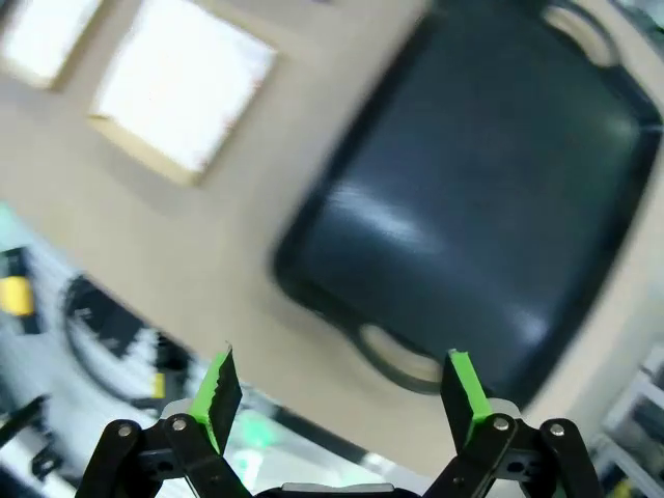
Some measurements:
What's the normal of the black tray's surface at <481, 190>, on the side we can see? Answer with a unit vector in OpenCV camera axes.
[0.00, 0.12, -0.99]
